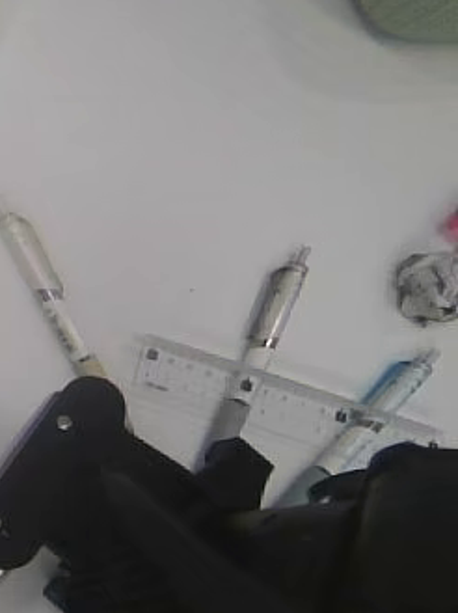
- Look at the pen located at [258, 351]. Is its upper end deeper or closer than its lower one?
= deeper
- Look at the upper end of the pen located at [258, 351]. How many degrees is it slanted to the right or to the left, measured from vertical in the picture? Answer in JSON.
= {"direction": "right", "degrees": 22}
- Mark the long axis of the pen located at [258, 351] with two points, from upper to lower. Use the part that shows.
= [301, 246] and [217, 453]
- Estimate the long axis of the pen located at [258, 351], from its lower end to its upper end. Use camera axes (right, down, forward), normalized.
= [0.33, -0.86, 0.40]
